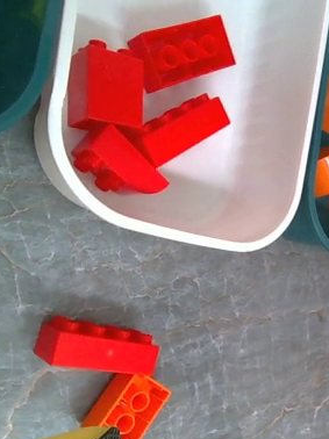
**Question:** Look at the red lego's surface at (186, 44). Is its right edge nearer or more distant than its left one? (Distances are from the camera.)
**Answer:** more distant

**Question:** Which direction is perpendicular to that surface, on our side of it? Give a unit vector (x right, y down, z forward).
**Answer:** (0.49, 0.13, -0.86)

